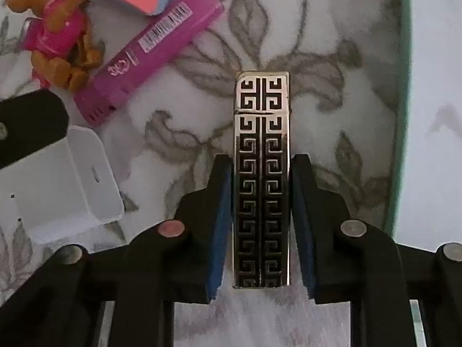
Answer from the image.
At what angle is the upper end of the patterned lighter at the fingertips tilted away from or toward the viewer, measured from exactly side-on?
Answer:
toward by 7 deg
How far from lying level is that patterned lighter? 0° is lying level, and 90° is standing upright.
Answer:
4 deg
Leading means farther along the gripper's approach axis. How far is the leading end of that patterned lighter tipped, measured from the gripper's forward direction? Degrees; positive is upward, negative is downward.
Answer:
64
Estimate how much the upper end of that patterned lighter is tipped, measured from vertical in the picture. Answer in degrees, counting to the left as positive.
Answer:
0
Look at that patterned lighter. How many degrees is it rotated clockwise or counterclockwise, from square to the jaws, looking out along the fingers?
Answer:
0 deg
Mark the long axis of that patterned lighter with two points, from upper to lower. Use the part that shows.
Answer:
(262, 71) and (261, 287)
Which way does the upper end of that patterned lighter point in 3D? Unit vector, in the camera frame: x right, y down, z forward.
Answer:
x=0.01, y=-1.00, z=-0.09
